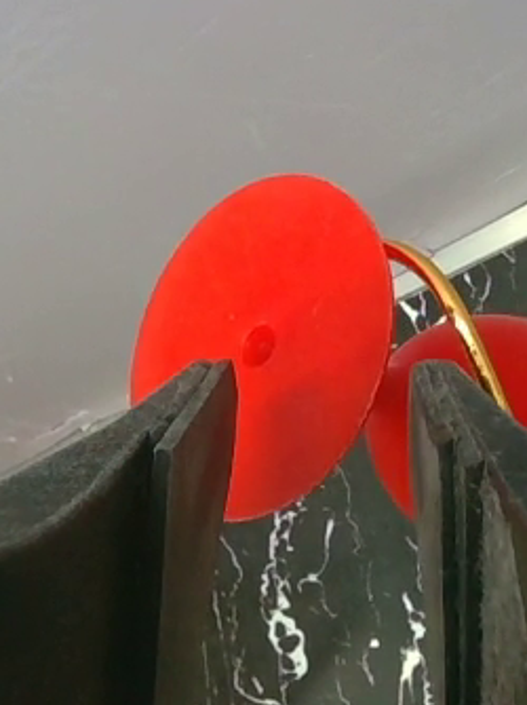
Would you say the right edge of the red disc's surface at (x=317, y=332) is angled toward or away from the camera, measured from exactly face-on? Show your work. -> Normal (right, down, forward): (-0.67, -0.22, -0.71)
Result: Toward.
